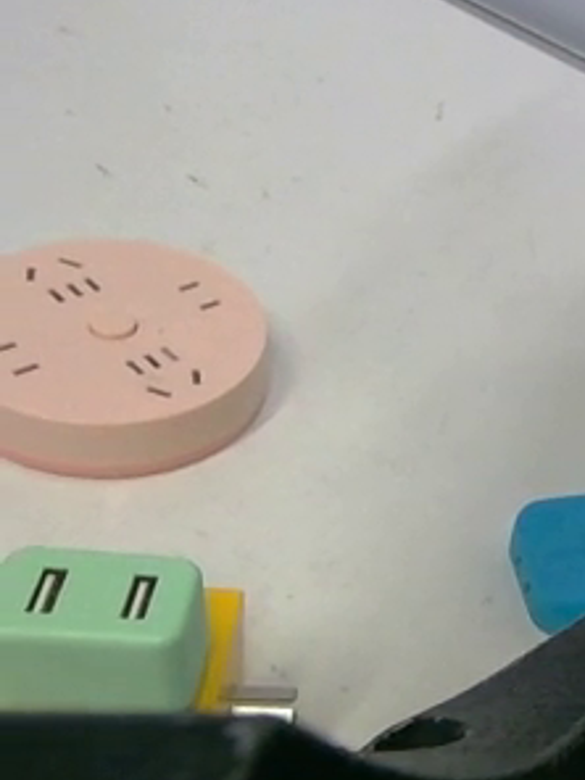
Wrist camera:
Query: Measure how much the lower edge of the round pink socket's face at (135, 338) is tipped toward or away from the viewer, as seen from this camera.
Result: 46 deg toward
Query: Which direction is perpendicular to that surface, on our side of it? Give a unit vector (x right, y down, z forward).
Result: (0.04, -0.69, -0.72)
